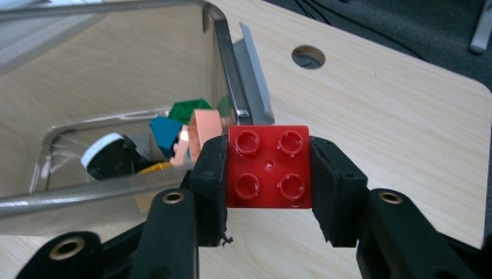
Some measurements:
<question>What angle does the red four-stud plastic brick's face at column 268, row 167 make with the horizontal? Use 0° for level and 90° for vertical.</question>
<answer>15°</answer>
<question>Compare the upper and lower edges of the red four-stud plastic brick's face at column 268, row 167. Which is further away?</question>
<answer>the upper edge</answer>
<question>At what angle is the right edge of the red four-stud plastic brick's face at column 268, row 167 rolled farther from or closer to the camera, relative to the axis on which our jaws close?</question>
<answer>closer to the camera by 4°</answer>
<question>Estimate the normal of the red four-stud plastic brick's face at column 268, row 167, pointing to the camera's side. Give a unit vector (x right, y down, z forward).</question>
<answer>x=-0.06, y=-0.25, z=-0.97</answer>
